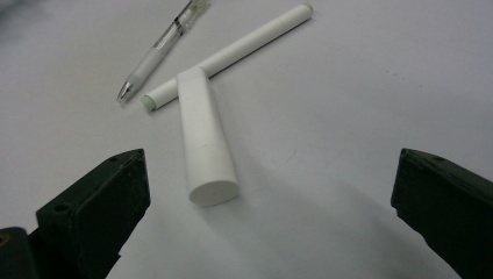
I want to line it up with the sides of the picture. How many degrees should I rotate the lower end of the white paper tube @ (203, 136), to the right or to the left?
turn it to the left by 11°
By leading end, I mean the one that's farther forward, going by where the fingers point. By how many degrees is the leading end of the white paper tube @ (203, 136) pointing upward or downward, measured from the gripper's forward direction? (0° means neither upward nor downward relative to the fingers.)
upward by 34°
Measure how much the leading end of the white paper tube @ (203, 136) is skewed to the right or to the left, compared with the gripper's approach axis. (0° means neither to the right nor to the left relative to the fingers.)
to the left by 17°
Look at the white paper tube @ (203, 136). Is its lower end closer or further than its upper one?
closer
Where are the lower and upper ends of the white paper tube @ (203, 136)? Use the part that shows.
(216, 204) and (190, 68)
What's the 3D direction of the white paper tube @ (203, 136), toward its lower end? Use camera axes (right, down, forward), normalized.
[0.25, 0.77, -0.59]
